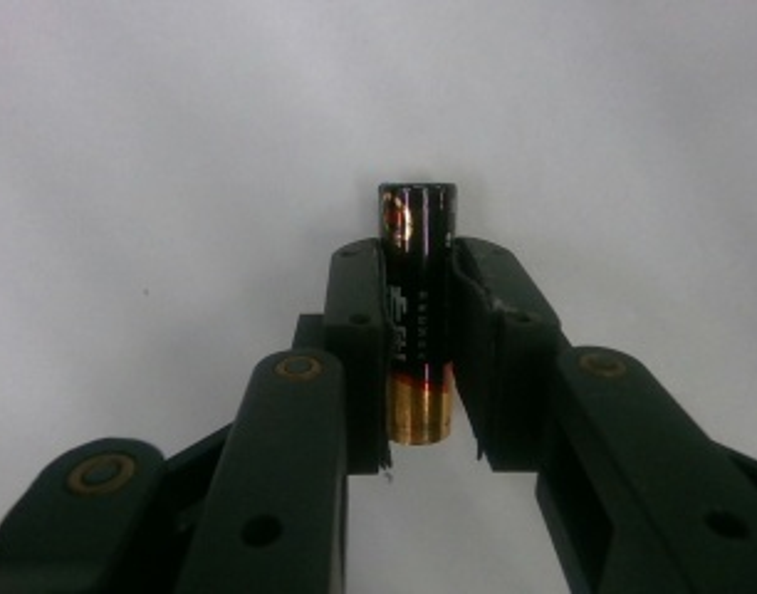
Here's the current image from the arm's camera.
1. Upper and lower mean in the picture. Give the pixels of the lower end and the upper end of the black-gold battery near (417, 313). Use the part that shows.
(421, 444) and (414, 183)
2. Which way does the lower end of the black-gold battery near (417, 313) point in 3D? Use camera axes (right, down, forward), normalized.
(0.05, 0.97, 0.23)
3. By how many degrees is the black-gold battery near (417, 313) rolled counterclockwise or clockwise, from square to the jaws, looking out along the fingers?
Counterclockwise by 3°.
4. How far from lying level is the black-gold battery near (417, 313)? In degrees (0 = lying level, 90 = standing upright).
3°.
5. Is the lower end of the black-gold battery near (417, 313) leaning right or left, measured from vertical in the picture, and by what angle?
Right by 2°.
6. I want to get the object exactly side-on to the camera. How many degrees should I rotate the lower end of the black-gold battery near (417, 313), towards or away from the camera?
Turn it towards the camera by 16°.
